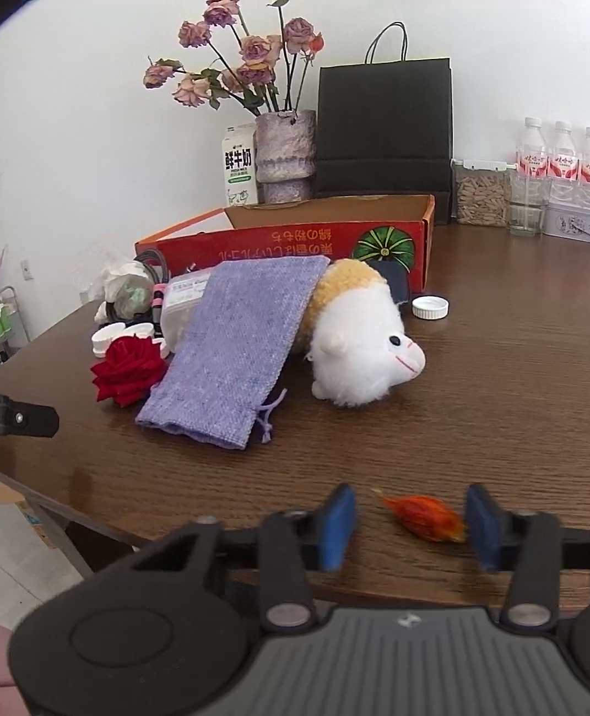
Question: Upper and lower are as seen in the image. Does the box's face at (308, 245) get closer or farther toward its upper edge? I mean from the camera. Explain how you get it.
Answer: Normal (right, down, forward): x=-0.28, y=0.52, z=-0.81
Result: Closer

